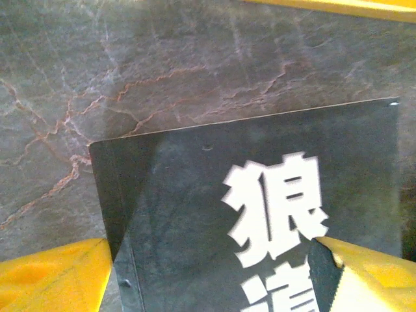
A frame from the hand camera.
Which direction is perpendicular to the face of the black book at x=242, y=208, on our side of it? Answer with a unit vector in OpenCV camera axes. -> x=0.27, y=0.10, z=-0.96
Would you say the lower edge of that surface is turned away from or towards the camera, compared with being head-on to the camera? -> away
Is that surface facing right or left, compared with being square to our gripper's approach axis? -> right
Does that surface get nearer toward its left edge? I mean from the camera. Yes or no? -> yes
